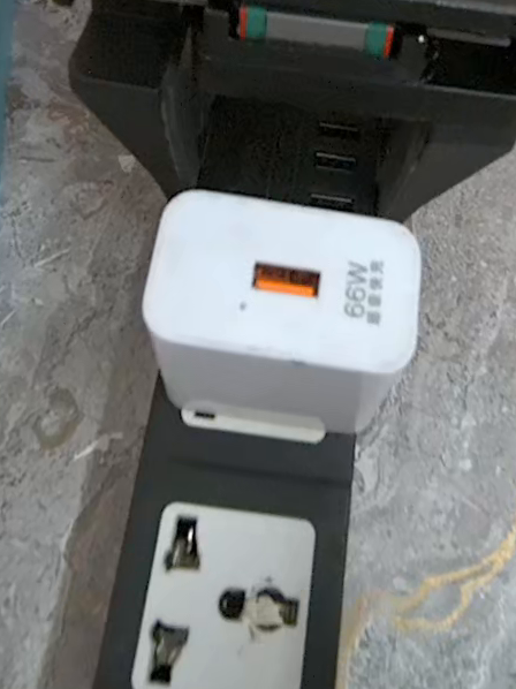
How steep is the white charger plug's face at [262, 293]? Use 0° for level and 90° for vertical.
6 degrees

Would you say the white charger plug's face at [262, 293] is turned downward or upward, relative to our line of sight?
up

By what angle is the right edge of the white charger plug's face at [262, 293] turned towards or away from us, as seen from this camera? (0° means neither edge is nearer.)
towards by 1 degree

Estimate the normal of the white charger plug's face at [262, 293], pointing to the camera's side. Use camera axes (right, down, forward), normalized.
[-0.01, -0.19, -0.98]

